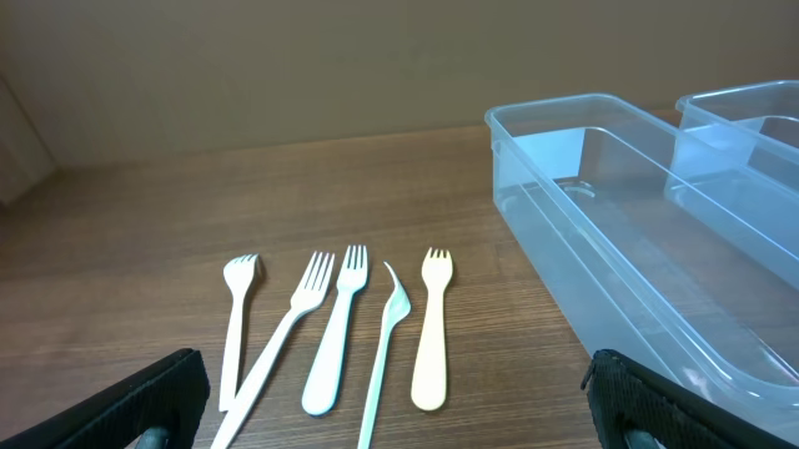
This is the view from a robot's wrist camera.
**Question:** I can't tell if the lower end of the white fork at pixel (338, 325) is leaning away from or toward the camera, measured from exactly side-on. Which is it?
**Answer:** Toward

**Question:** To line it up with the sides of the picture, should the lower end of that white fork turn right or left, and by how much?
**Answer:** Turn it 15° right

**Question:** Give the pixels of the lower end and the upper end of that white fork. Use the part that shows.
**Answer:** (314, 415) and (360, 245)

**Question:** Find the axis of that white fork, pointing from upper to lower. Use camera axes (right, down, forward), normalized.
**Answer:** [-0.09, 0.59, -0.80]

